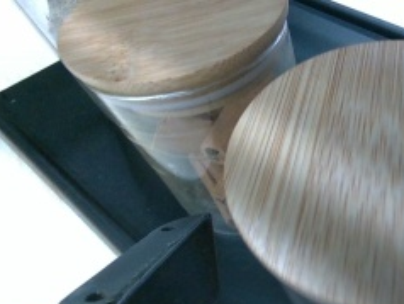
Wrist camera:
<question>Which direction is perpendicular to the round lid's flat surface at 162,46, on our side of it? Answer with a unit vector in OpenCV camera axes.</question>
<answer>(-0.36, -0.64, -0.68)</answer>
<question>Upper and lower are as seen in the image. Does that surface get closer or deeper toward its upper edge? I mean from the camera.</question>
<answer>deeper</answer>
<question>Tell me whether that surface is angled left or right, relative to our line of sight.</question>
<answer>left</answer>
